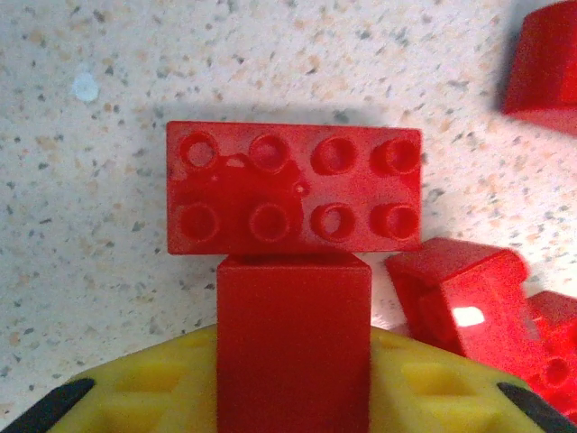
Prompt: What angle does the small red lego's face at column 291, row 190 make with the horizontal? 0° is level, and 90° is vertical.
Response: 3 degrees

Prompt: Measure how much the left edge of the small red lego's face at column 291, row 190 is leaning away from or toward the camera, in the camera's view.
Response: 8 degrees toward the camera

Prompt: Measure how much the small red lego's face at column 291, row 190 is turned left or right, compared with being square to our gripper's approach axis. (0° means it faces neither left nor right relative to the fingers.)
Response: 9 degrees right

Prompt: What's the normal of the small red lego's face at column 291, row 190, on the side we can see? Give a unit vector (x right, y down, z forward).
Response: x=0.12, y=-0.01, z=-0.99

